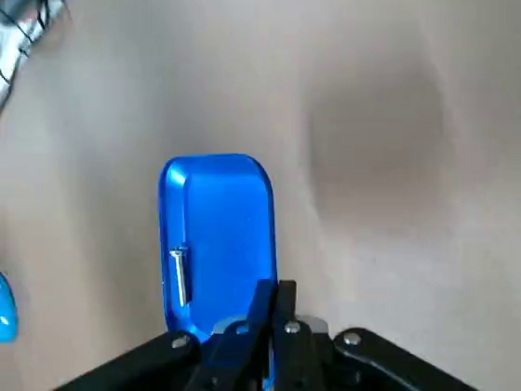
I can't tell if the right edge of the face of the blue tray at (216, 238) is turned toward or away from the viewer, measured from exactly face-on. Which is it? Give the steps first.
Normal (right, down, forward): (-0.36, 0.13, -0.93)
Result: Toward the viewer
